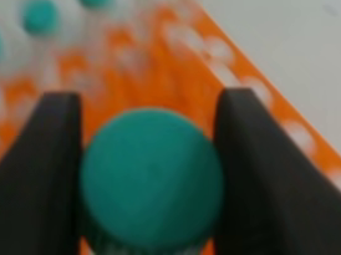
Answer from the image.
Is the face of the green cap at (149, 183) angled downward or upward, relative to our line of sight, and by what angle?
Upward by 31°.
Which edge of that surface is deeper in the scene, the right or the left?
The right edge.
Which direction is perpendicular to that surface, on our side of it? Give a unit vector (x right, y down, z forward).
[0.15, -0.57, -0.81]
